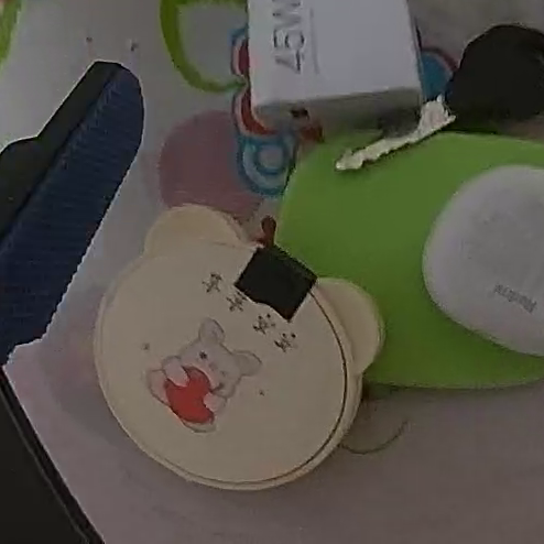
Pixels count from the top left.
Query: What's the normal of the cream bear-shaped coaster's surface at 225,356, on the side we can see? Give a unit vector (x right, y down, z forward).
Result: [-0.30, 0.03, -0.95]
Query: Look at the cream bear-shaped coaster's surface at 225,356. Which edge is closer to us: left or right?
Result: The right edge.
